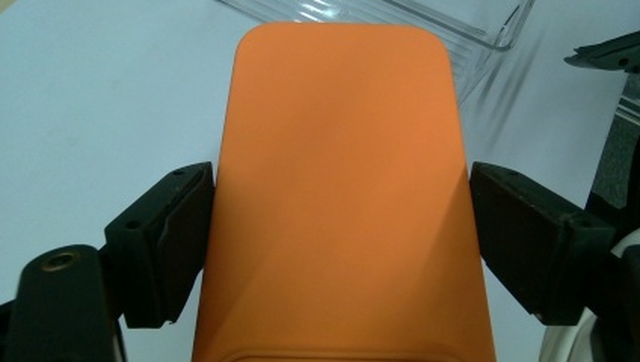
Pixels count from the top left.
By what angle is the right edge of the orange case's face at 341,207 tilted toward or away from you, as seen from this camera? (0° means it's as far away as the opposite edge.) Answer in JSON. {"direction": "away", "degrees": 6}
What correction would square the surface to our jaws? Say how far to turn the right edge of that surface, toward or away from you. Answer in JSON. {"turn": "toward", "degrees": 2}
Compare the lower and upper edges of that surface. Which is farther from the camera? upper
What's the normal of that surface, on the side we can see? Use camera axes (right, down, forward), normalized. x=0.04, y=-0.35, z=-0.93
